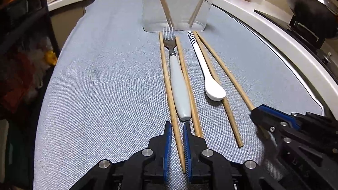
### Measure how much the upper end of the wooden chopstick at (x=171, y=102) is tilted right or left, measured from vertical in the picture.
left by 10 degrees

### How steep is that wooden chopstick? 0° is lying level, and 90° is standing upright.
0 degrees

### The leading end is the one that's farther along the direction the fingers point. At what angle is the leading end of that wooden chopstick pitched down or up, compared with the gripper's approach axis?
up by 34 degrees

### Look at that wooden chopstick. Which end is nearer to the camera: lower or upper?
the lower end

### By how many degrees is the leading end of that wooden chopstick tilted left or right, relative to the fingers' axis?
left by 12 degrees

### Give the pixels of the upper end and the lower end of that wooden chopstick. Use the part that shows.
(x=159, y=32) and (x=184, y=173)

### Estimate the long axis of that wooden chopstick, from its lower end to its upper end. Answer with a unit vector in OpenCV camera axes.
x=-0.13, y=-0.77, z=0.63

